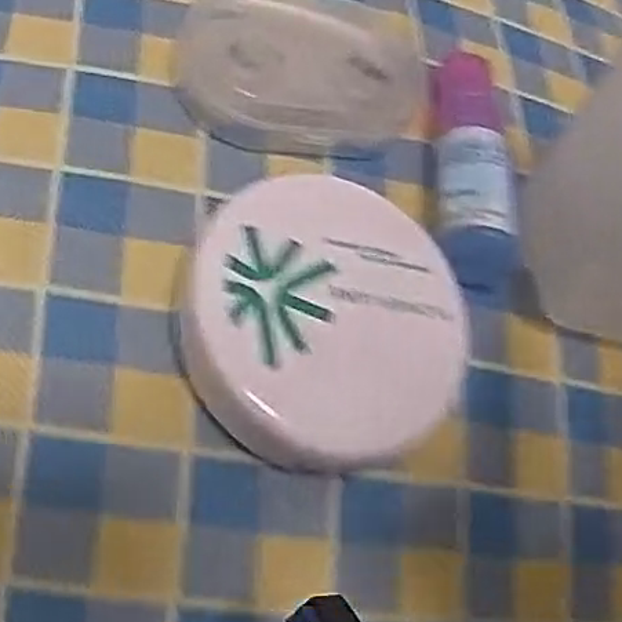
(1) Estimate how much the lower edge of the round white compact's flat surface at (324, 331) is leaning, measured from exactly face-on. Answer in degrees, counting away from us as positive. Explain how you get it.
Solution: Normal (right, down, forward): [0.40, -0.36, -0.85]
Result: -22
